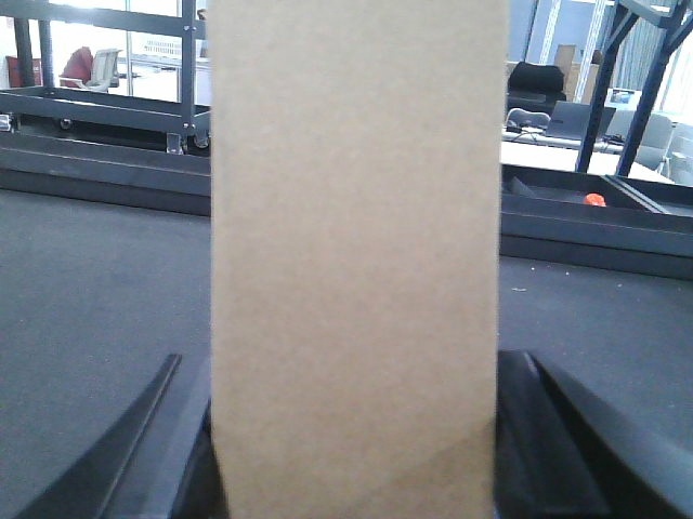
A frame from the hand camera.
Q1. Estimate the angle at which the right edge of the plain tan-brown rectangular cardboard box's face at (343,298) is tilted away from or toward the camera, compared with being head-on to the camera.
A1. 0 deg

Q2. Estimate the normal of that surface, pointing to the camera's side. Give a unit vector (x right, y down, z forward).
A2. x=0.00, y=0.05, z=-1.00

